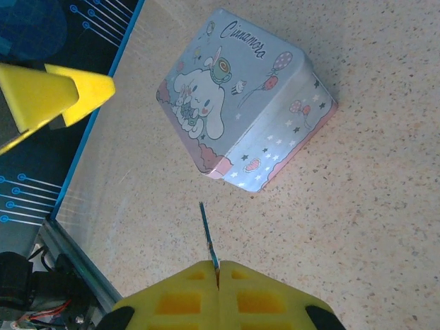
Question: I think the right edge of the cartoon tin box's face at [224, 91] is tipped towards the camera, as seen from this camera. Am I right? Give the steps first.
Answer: Normal (right, down, forward): [-0.66, -0.32, -0.68]
Result: yes

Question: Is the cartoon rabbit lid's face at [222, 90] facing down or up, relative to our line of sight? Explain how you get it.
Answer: Normal (right, down, forward): [-0.66, -0.32, -0.68]
Result: up

